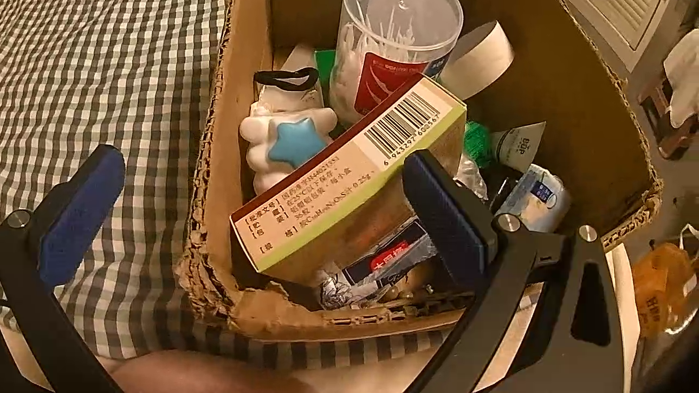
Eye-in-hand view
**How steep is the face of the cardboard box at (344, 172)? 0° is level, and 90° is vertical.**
18 deg

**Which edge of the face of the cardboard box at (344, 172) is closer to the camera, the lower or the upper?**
Lower

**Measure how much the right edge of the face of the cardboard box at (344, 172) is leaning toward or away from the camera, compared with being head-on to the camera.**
Toward by 10 deg

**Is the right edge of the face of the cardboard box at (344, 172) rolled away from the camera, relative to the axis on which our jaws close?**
No

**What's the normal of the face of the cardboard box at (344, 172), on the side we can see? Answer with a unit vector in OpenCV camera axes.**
[-0.15, -0.31, -0.94]

